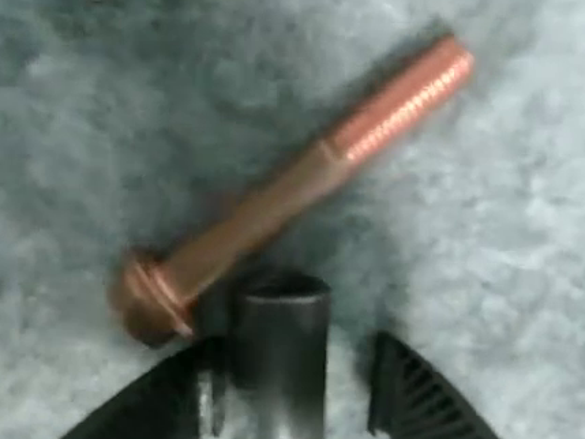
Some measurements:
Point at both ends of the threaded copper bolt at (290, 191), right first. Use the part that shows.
(466, 49) and (124, 326)
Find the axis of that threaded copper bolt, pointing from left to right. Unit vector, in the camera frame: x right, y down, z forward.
x=0.78, y=-0.63, z=0.06
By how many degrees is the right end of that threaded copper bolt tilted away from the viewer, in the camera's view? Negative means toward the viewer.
5
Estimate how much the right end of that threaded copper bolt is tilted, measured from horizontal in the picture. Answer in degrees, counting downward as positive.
-39
